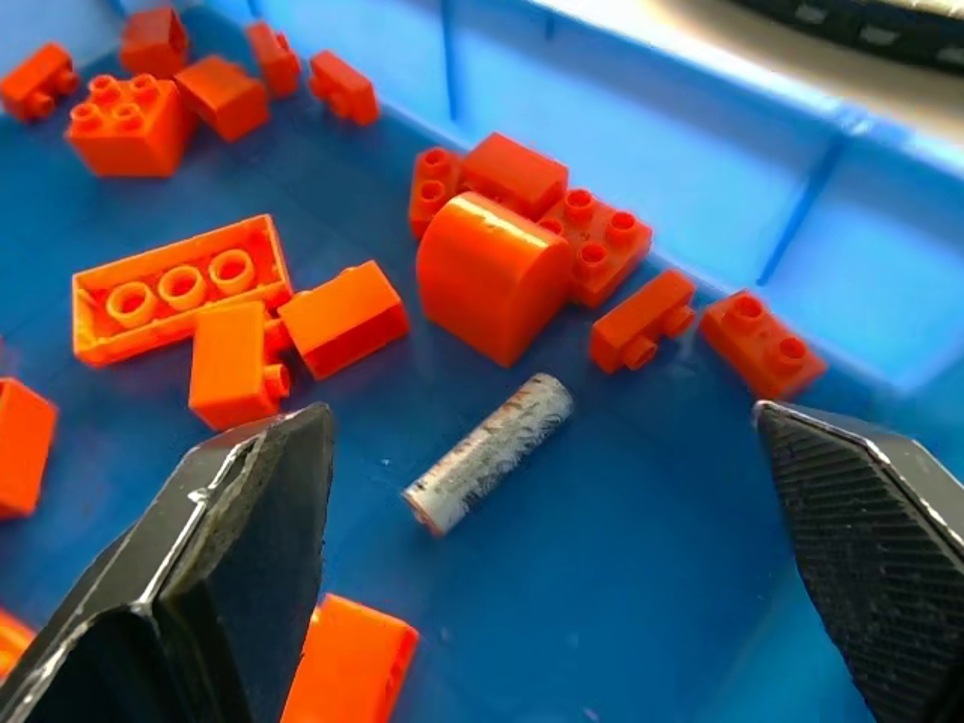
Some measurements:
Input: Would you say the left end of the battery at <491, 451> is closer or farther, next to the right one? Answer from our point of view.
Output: Closer.
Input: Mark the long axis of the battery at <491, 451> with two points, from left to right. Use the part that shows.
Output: <420, 521> and <561, 383>
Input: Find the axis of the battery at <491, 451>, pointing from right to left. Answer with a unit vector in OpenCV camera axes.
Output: x=-0.70, y=0.63, z=-0.33
